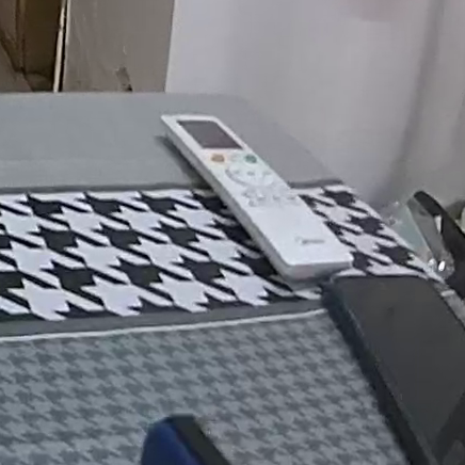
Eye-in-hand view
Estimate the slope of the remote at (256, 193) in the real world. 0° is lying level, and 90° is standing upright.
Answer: 1 degree
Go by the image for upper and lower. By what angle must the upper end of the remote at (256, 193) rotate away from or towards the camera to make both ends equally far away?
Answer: Turn it 48 degrees towards the camera
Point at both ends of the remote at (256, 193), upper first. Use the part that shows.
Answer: (171, 107) and (335, 284)
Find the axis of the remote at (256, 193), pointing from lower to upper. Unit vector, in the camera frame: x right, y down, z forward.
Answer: [-0.45, -0.54, 0.71]
